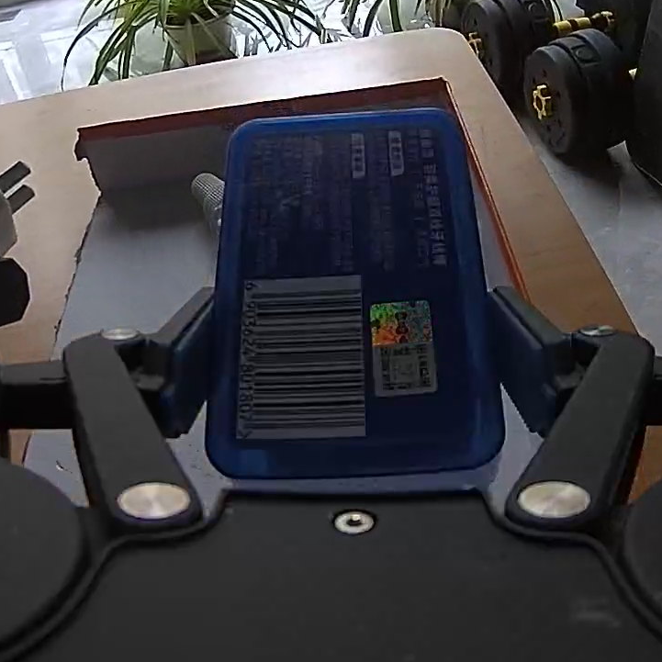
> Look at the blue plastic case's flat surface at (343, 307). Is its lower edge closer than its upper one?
Yes
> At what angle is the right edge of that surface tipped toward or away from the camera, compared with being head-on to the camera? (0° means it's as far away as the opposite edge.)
Toward the camera by 5 degrees
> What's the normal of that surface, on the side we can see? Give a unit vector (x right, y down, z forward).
(-0.09, -0.40, -0.91)
